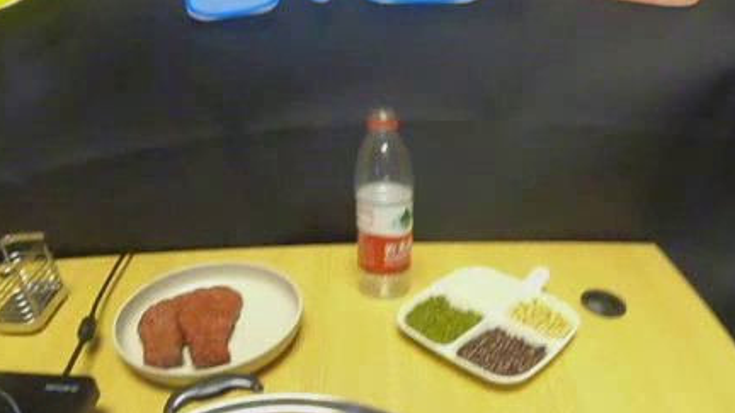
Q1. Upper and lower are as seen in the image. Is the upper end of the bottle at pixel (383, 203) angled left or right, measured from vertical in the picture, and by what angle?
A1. 0 degrees.

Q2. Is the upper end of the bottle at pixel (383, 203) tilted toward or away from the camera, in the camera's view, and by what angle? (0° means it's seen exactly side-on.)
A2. 15 degrees toward.

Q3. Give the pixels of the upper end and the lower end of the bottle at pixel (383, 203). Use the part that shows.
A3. (381, 109) and (382, 298)

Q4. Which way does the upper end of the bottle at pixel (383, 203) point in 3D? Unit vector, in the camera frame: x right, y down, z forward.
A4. [0.00, -0.97, -0.26]

